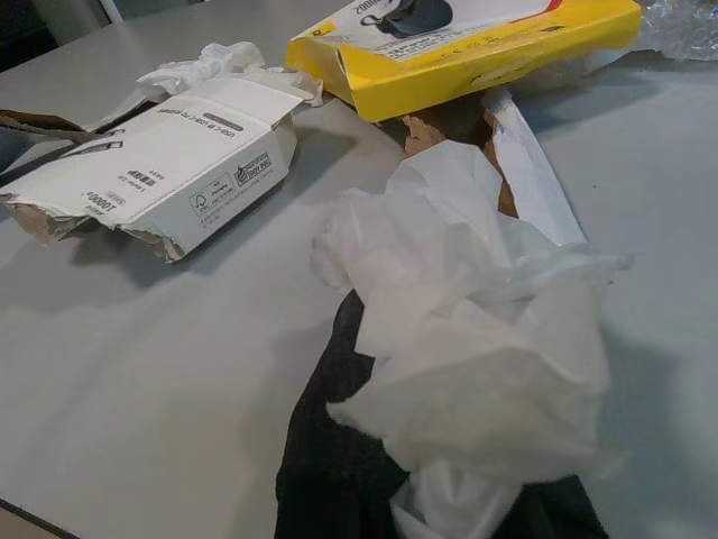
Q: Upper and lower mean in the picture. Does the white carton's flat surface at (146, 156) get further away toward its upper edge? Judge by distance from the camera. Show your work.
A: Normal (right, down, forward): x=-0.02, y=-0.68, z=-0.74
Result: yes
